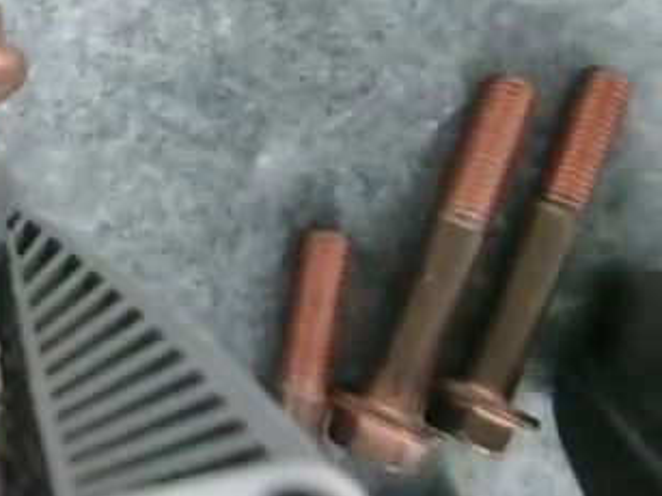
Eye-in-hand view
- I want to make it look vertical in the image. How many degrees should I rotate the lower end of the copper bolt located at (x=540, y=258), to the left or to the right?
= turn it to the right by 20 deg
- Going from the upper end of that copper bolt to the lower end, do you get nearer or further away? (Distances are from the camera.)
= nearer
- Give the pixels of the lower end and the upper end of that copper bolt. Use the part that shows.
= (x=471, y=443) and (x=609, y=70)
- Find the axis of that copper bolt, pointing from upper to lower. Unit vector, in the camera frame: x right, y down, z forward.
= x=-0.37, y=0.92, z=-0.11
